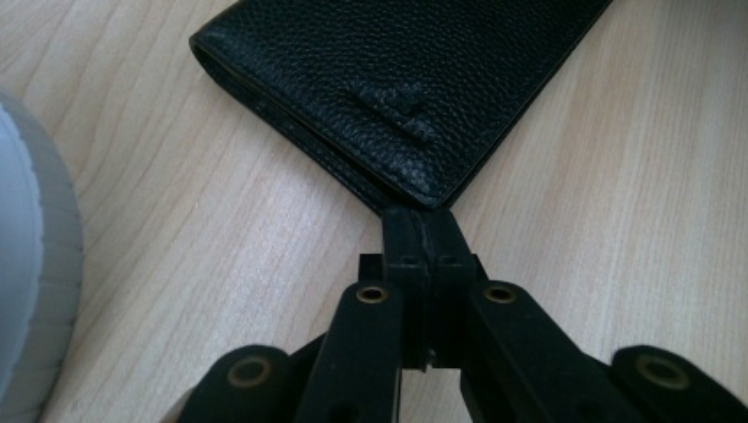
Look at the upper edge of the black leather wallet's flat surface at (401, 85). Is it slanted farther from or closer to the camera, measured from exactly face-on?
farther
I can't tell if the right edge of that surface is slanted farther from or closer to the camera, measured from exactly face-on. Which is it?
farther
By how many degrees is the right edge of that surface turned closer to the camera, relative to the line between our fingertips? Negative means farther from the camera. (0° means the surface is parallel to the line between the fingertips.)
-9
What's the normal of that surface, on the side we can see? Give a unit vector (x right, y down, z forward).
x=0.15, y=-0.30, z=-0.94
